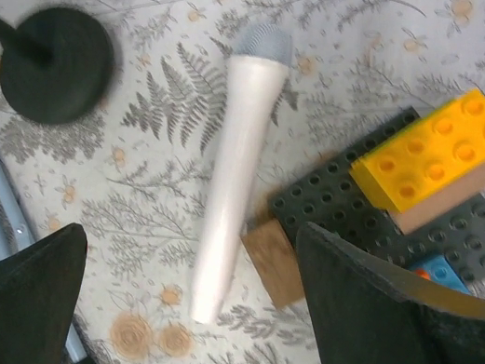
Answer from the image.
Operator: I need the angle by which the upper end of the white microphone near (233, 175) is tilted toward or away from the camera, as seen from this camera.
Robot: toward by 5 degrees
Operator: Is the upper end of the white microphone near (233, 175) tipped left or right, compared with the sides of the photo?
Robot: right
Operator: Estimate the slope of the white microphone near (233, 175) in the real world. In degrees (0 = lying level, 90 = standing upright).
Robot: 5 degrees
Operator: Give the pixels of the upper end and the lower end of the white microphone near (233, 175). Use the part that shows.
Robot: (267, 23) and (200, 322)
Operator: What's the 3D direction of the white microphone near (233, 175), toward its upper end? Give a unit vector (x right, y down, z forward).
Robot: [0.22, -0.97, -0.09]
